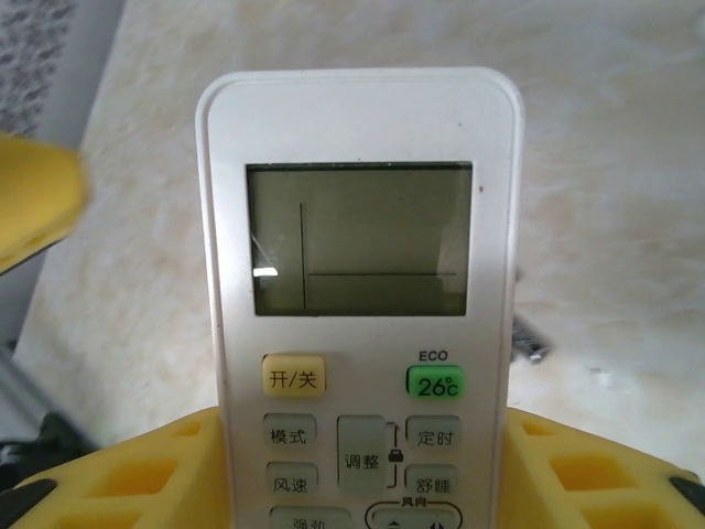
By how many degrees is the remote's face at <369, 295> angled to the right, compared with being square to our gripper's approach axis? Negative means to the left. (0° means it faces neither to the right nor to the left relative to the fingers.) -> -4
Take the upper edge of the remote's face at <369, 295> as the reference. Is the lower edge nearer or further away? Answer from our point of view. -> Further away.
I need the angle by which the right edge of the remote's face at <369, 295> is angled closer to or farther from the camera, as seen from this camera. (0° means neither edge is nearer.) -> Closer to the camera by 2°.
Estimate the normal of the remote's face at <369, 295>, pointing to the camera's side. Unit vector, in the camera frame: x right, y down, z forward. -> (-0.06, 0.15, -0.99)
